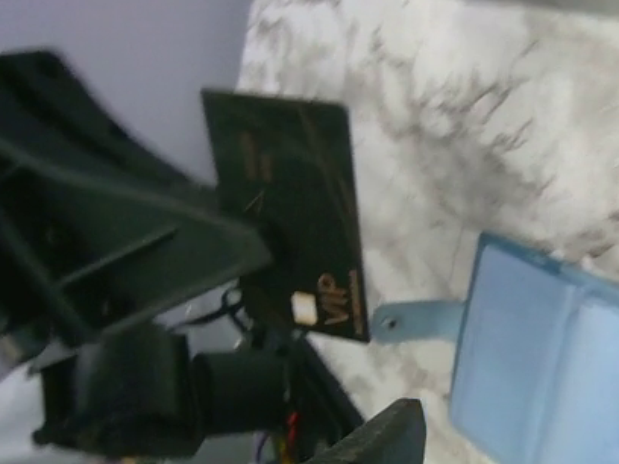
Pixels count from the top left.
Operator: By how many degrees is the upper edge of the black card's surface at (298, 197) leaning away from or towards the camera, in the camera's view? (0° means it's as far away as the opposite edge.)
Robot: 23 deg towards the camera
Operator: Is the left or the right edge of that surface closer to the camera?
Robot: the right edge
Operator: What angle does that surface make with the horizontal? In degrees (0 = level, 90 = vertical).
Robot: 40 deg
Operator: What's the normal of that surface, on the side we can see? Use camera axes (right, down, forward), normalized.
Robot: (-0.54, 0.37, -0.76)
